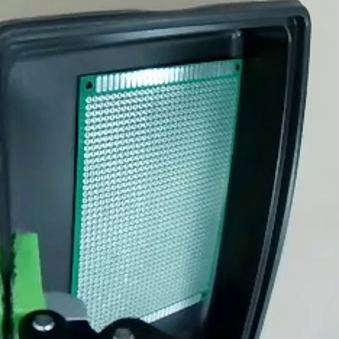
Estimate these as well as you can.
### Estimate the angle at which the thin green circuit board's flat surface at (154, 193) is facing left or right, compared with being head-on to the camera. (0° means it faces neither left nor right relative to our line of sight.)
37 degrees right

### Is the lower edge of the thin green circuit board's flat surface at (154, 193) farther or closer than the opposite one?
farther

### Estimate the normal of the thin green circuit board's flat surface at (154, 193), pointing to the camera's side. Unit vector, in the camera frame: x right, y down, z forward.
[0.57, 0.38, -0.73]

